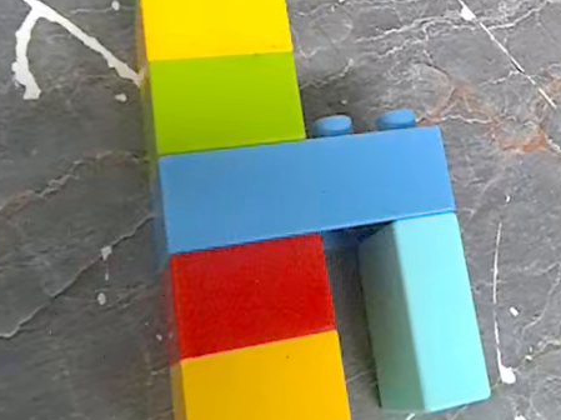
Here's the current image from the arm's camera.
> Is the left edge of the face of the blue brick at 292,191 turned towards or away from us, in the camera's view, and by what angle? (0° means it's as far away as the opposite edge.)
13 degrees towards
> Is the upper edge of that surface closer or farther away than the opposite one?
farther away
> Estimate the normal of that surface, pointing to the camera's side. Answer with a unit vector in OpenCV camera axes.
(0.20, -0.20, -0.96)
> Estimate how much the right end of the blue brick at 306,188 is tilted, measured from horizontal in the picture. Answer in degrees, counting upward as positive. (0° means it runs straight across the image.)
11
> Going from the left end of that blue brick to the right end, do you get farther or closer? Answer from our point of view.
farther
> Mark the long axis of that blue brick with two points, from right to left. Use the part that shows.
448,161 and 158,217
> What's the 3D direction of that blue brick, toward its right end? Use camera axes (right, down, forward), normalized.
(0.96, -0.18, 0.24)
